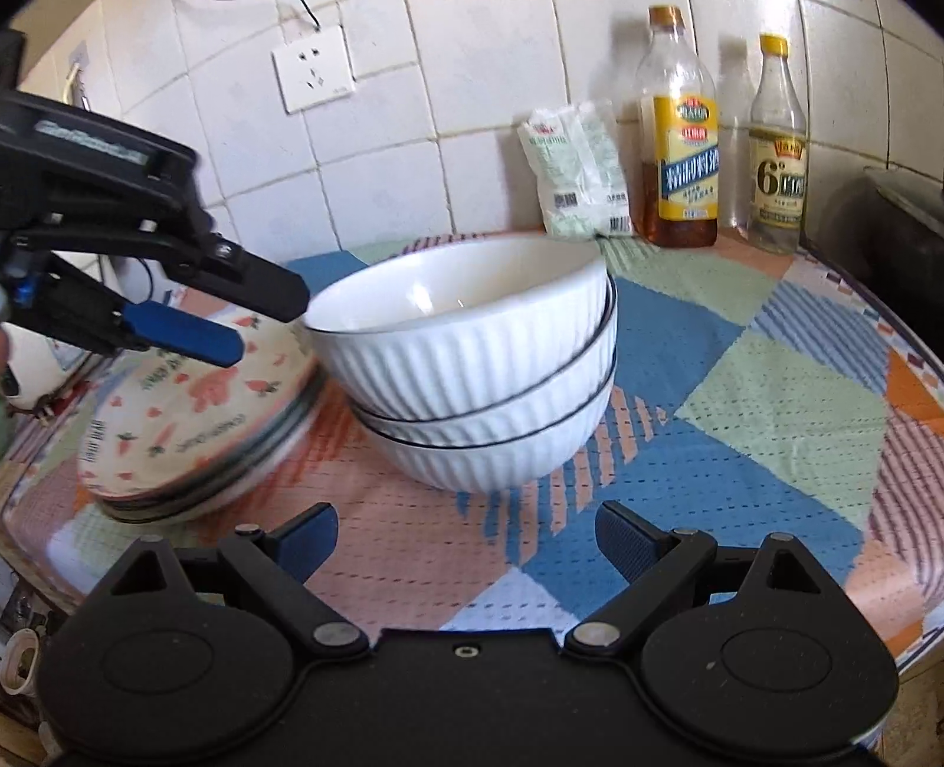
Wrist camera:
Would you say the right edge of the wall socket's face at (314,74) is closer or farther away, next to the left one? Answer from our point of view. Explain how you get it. Normal (right, down, forward): x=-0.10, y=0.60, z=-0.80
Result: Closer.
